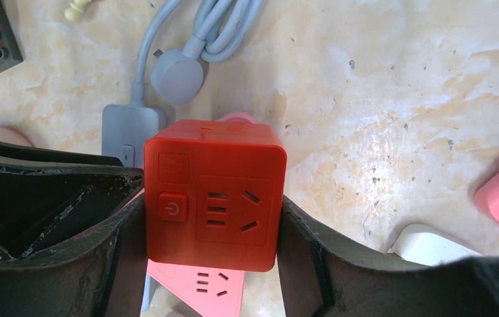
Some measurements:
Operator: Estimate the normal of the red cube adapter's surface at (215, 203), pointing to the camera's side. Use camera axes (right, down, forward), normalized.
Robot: (0.04, 0.22, -0.98)
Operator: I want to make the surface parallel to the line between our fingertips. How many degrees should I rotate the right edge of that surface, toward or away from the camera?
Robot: turn it 4° away from the camera
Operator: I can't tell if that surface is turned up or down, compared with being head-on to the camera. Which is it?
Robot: down
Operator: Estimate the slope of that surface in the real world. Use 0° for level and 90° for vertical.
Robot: 11°
